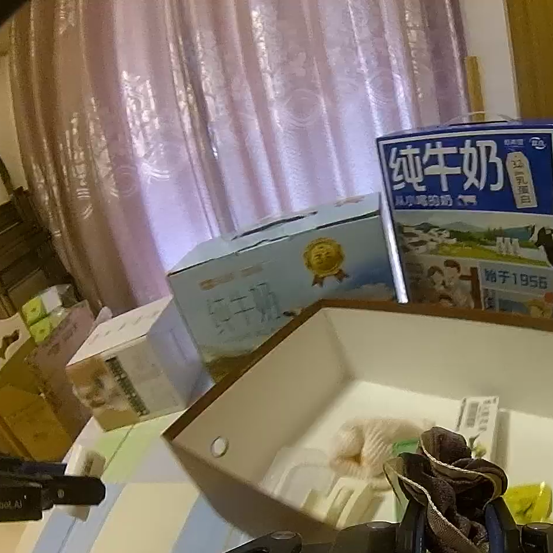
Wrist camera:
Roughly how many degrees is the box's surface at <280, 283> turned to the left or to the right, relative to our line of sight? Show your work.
Normal (right, down, forward): (-0.21, 0.38, -0.90)
Result: to the left by 12 degrees
